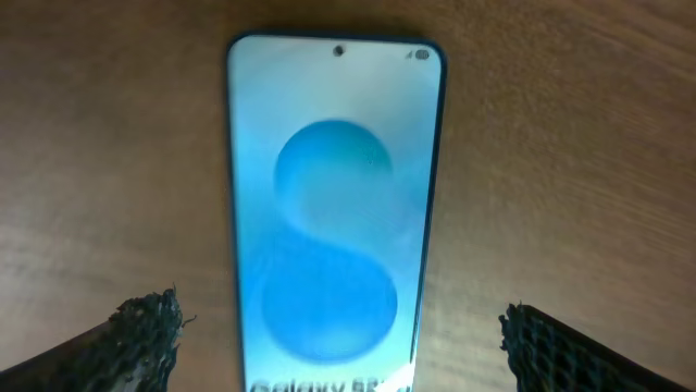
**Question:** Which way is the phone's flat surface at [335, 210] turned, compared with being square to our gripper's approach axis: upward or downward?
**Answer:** Up

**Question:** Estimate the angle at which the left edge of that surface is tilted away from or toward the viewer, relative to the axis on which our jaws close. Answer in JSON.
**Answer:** {"direction": "toward", "degrees": 5}

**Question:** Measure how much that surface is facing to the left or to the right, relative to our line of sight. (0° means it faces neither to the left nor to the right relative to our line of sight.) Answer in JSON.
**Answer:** {"direction": "right", "degrees": 3}

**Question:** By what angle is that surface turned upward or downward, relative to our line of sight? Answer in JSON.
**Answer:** {"direction": "down", "degrees": 17}

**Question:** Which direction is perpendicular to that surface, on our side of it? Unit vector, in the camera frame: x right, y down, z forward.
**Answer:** x=0.09, y=0.25, z=-0.97

